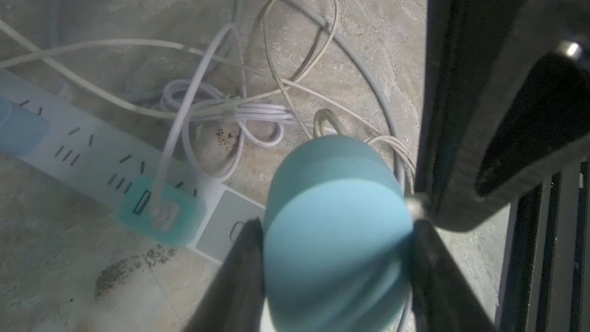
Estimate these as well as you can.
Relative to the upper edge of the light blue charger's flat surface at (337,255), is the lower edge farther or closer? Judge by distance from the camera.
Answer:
Farther.
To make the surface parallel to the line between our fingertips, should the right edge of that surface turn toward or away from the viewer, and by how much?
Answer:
Turn it toward the viewer by 7°.
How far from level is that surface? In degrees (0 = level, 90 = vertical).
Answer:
31°.
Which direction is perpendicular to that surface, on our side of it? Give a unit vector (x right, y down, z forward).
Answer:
[0.00, 0.41, -0.91]
